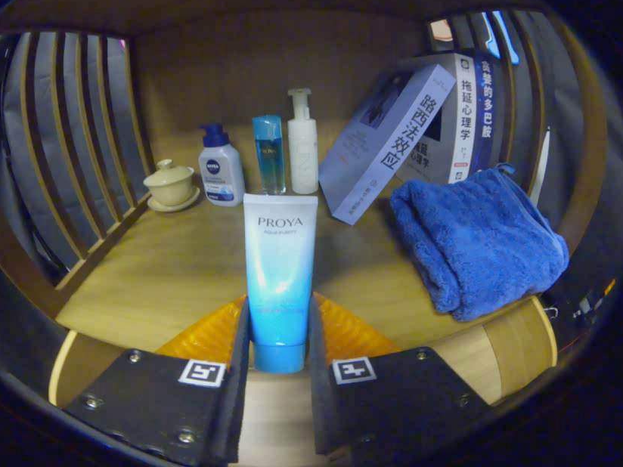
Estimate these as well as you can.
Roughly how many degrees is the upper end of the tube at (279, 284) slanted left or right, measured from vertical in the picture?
2° right.
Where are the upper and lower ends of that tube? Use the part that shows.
(282, 195) and (276, 372)
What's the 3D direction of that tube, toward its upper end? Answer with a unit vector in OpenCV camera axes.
(0.02, -1.00, 0.01)
